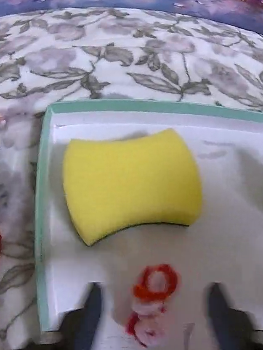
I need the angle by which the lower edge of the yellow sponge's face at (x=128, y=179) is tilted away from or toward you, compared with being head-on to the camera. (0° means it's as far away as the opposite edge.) 25° toward me
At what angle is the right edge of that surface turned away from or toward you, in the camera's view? 7° away from me
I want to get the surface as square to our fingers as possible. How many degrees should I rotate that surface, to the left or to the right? turn it 13° to the left
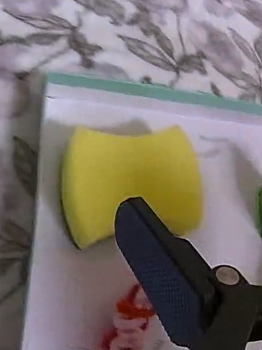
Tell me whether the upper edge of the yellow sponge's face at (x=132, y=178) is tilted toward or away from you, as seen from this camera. away from me
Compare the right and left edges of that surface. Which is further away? the right edge
